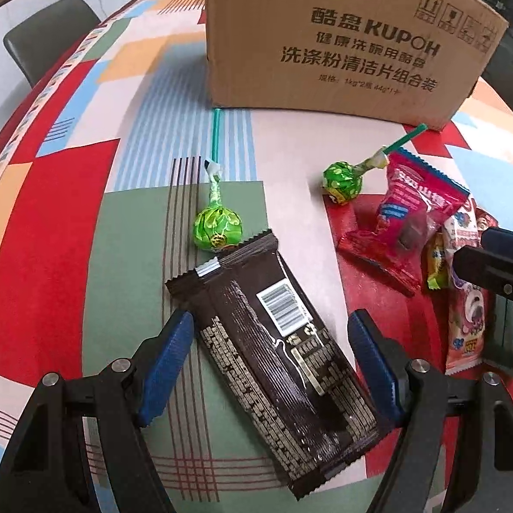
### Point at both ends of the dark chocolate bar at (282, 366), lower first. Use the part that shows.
(348, 473) and (221, 252)

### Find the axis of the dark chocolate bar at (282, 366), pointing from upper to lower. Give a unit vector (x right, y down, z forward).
(0.46, 0.82, -0.35)

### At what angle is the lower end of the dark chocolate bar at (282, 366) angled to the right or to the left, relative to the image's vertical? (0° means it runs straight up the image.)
30 degrees to the right

